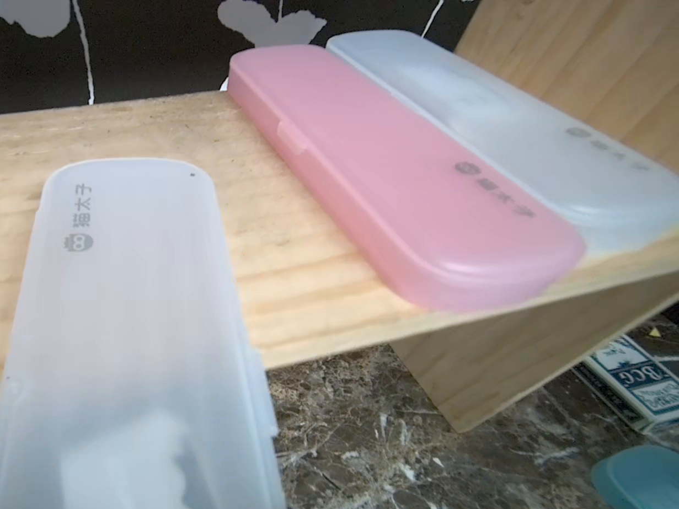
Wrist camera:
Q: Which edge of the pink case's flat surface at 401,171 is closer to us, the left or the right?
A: left
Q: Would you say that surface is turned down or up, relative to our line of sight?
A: up
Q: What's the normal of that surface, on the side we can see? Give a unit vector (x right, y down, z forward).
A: [0.32, -0.72, -0.61]
